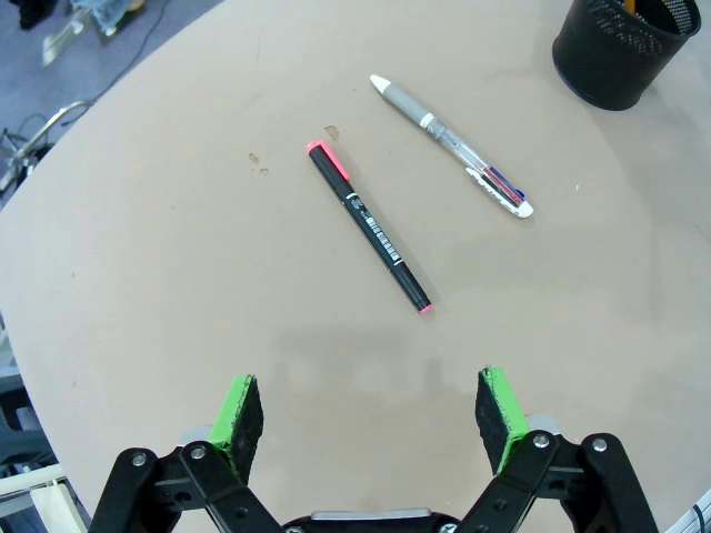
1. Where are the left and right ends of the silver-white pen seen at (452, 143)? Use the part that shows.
(370, 75) and (528, 216)
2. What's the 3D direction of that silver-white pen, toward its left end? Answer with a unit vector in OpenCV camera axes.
(-0.68, -0.71, 0.17)
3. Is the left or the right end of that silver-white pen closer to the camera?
right
